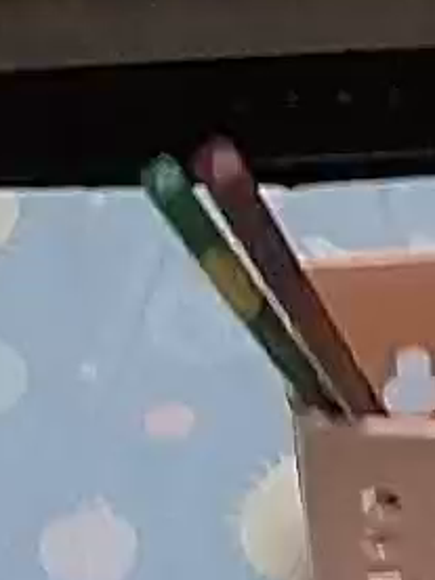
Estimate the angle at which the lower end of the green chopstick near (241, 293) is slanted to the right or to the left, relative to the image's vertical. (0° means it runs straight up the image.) 35 degrees right
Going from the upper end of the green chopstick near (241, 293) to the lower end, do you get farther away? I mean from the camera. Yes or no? Yes
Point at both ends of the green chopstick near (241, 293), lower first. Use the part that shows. (335, 423) and (151, 160)
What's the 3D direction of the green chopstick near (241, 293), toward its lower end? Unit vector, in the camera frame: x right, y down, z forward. (0.38, 0.52, 0.76)
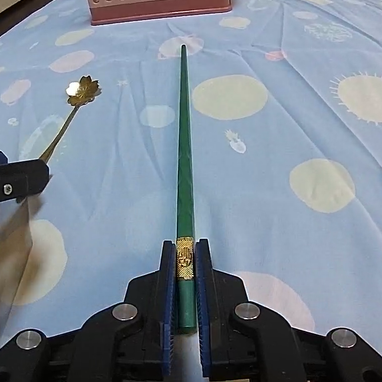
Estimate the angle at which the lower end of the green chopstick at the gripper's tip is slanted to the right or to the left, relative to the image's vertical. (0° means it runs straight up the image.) 0 degrees
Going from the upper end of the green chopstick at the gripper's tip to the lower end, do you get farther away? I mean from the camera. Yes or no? No
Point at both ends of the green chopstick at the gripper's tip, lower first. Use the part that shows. (186, 332) and (184, 44)
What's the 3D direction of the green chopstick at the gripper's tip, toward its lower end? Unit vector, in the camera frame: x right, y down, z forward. (0.02, 0.74, -0.67)
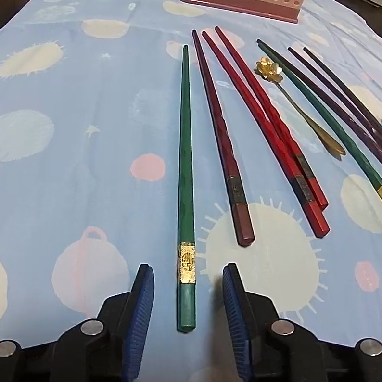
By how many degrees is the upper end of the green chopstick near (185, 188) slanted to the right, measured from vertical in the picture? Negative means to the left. 0
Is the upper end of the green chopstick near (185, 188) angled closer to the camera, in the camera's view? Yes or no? No
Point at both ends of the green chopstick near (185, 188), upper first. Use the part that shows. (185, 44) and (186, 332)
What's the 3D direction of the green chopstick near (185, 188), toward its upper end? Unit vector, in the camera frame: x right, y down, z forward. (-0.01, -0.80, 0.60)
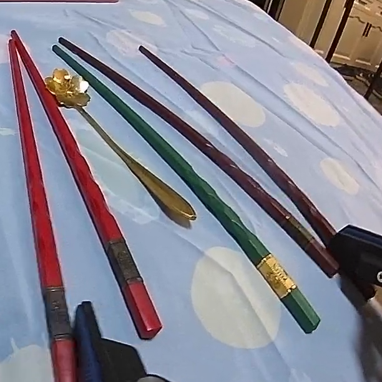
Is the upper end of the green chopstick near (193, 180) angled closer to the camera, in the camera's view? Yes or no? No
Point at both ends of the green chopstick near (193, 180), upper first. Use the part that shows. (53, 46) and (314, 329)
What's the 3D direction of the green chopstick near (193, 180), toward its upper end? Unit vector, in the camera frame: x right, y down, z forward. (-0.63, -0.68, 0.39)
